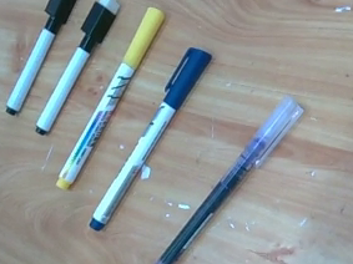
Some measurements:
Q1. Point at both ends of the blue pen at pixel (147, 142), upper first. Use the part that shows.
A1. (203, 49) and (94, 230)

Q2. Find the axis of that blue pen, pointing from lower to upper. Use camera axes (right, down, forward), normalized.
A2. (0.54, -0.84, -0.05)

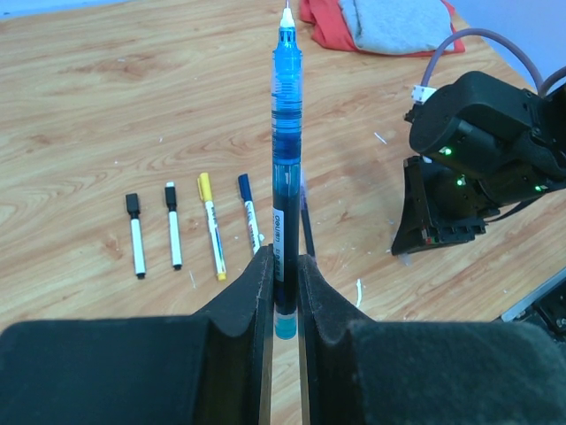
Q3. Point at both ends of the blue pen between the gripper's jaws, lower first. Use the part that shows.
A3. (286, 338) and (286, 0)

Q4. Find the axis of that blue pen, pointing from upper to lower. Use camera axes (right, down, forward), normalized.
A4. (0.00, 0.93, 0.36)

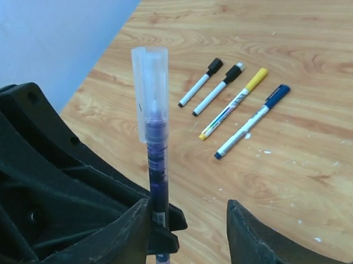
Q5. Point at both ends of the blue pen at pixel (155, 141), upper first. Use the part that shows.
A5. (148, 47) and (163, 229)

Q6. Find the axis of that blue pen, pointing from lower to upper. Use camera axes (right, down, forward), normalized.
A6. (-0.03, -0.89, -0.46)

